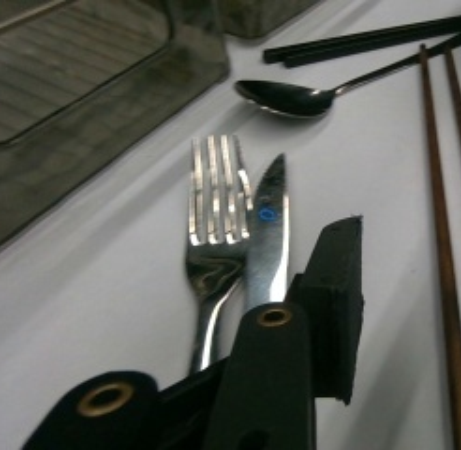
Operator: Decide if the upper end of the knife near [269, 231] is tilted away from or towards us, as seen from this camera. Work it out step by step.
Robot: Ends: upper [276, 153]; lower [262, 310]
Axis, lower to upper (right, down, forward): (0.12, -0.80, 0.59)
Result: Away
